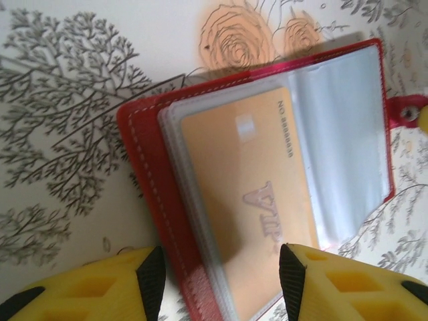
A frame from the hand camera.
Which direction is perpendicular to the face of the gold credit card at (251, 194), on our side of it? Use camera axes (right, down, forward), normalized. [0.56, 0.04, -0.83]
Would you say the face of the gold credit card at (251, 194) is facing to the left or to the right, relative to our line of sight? Right
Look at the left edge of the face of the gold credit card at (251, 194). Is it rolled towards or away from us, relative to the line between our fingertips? Towards
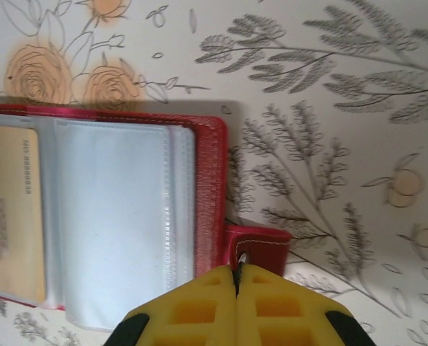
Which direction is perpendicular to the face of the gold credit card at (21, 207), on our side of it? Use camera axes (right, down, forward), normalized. [-0.37, 0.17, -0.91]
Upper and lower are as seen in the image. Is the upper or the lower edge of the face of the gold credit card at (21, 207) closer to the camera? Upper
